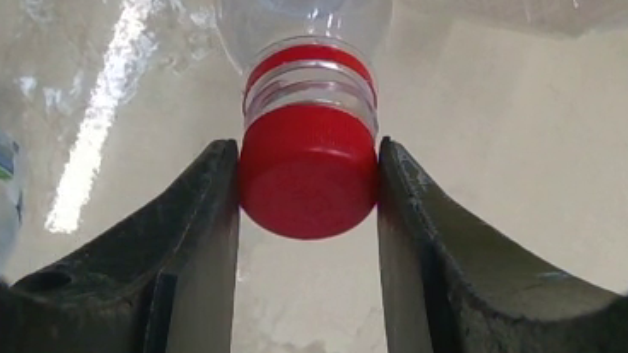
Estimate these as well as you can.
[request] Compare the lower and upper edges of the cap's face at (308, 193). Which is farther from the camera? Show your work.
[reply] Normal (right, down, forward): x=0.04, y=0.72, z=-0.69
Result: The lower edge
